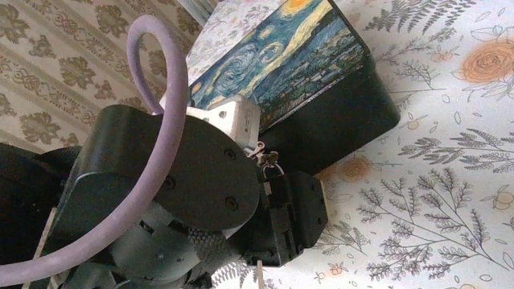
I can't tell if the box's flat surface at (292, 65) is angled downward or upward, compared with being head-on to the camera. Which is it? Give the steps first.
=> Normal (right, down, forward): (-0.62, -0.52, -0.59)
Result: Up
